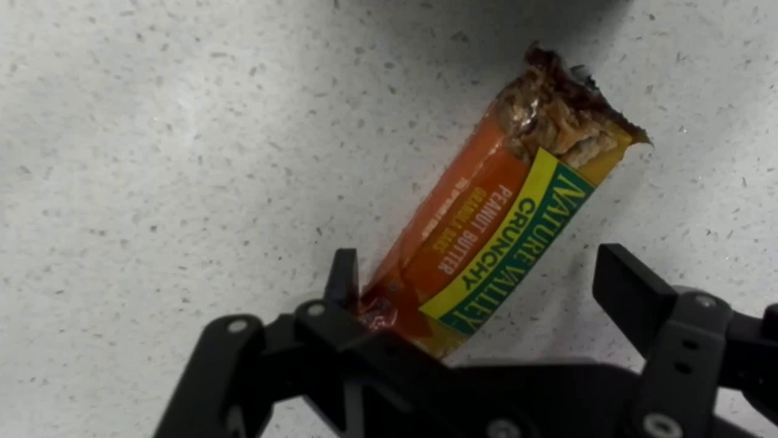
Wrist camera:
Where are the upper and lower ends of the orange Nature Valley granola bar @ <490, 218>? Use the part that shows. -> <593, 75> and <396, 348>
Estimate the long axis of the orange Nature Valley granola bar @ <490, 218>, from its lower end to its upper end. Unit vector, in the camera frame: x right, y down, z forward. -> (0.54, -0.81, -0.23)
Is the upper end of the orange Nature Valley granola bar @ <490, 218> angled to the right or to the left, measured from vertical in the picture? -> Right
